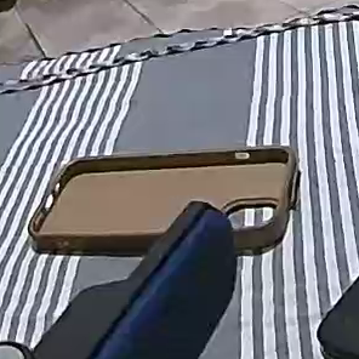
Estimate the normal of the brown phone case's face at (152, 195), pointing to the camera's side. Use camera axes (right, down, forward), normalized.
x=-0.29, y=-0.80, z=-0.52
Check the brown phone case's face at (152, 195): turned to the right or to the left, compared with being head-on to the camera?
to the left
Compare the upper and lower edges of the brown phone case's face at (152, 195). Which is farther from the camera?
the upper edge
